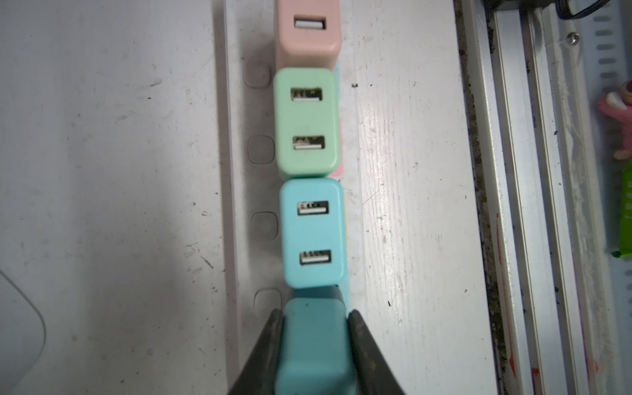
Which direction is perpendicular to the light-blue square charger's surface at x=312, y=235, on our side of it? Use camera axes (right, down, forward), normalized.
x=0.12, y=-0.02, z=-0.99
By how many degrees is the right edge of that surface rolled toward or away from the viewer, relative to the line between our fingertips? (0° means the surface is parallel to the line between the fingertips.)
6° away.
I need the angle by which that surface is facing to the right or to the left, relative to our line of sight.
6° right.
